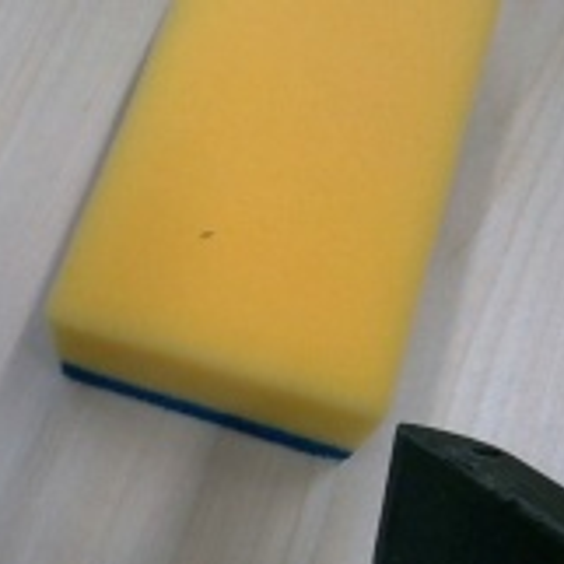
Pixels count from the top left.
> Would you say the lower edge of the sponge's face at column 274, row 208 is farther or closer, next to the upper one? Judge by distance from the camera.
closer
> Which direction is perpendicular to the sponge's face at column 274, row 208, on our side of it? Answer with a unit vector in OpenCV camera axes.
x=0.14, y=-0.46, z=-0.87
